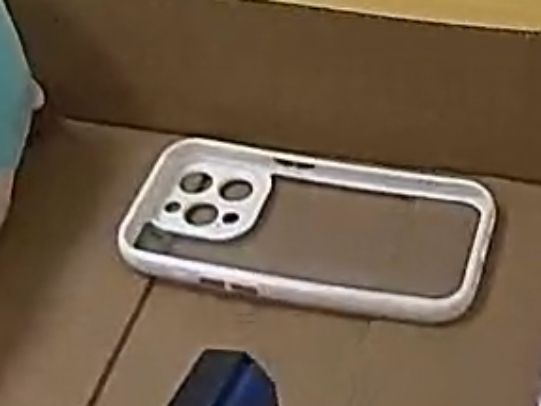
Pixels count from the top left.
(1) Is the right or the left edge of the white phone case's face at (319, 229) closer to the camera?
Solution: right
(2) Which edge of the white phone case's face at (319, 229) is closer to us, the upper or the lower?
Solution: lower
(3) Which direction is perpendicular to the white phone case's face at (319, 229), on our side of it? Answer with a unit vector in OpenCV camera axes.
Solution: [-0.13, -0.72, -0.69]
